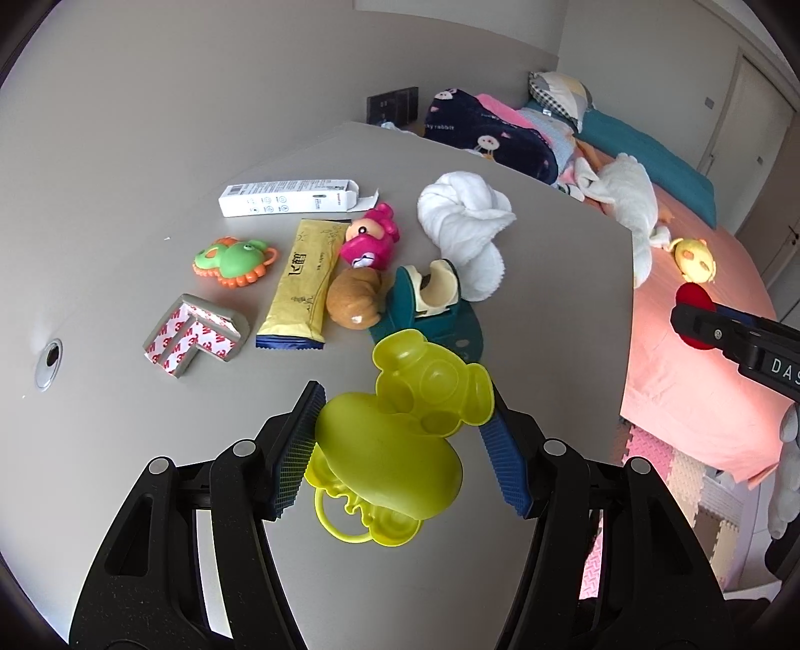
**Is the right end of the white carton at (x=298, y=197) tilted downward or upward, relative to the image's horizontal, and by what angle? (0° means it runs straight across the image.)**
Upward by 3 degrees

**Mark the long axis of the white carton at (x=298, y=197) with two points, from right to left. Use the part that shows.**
(x=378, y=196) and (x=218, y=204)

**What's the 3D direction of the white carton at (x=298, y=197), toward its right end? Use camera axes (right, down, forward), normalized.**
[1.00, 0.01, 0.07]

